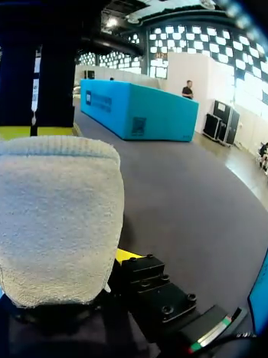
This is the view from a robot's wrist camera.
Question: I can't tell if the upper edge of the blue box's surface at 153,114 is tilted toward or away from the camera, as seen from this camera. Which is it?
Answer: toward the camera

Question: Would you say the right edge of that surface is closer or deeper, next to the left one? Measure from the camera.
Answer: deeper

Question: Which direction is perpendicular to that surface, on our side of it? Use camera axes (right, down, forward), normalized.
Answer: x=0.51, y=0.57, z=-0.64

